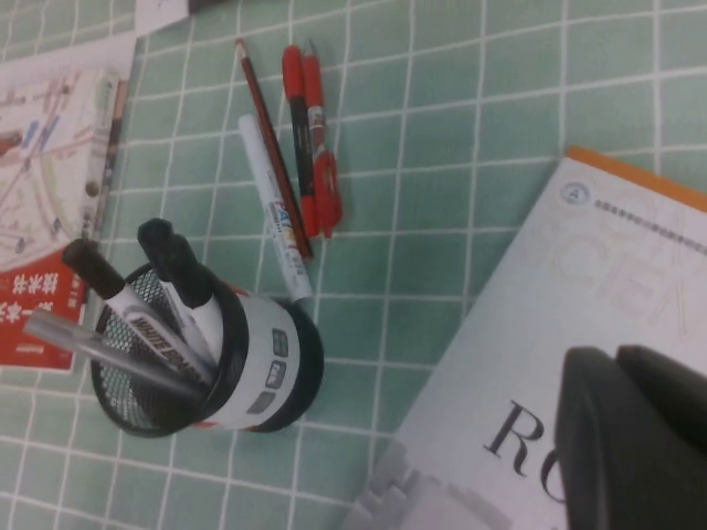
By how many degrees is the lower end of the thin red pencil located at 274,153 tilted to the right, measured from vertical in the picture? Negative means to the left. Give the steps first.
Ends: lower 308,259; upper 238,38
Result: 18
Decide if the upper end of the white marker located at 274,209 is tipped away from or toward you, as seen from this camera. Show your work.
Ends: upper 244,115; lower 302,299
Axis, lower to upper (right, down, forward): x=-0.31, y=-0.85, z=0.43
Result: away
